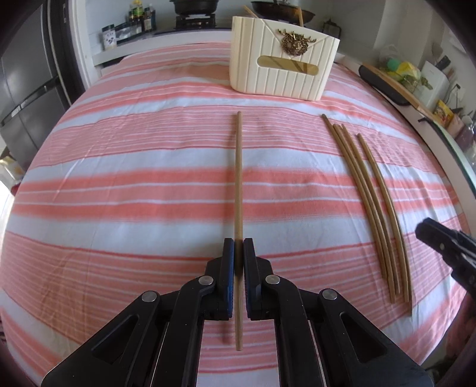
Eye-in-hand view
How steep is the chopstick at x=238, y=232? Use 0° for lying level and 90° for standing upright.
1°

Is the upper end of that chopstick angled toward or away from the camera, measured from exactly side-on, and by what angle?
35° away

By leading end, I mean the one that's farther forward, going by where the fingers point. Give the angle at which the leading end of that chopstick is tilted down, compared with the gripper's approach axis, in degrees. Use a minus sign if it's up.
-42

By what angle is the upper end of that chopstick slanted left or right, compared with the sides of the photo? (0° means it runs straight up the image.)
0°

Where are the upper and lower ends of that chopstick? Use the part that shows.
x=238, y=111 and x=238, y=350

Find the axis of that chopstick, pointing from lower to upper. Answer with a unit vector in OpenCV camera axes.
[0.00, -0.83, 0.55]

